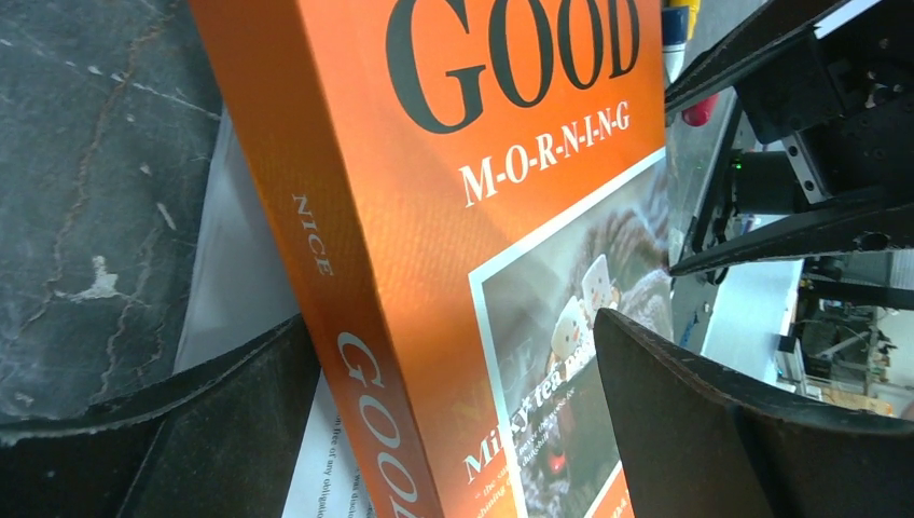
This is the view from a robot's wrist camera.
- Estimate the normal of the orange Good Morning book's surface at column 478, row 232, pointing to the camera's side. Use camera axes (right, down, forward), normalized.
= x=0.73, y=0.10, z=-0.68
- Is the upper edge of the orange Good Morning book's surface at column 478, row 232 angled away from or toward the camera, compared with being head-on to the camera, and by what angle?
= toward the camera by 5 deg
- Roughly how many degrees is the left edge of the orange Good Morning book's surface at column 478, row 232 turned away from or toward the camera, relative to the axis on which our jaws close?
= toward the camera by 48 deg
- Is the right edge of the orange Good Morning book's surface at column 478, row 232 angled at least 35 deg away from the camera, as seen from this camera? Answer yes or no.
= yes
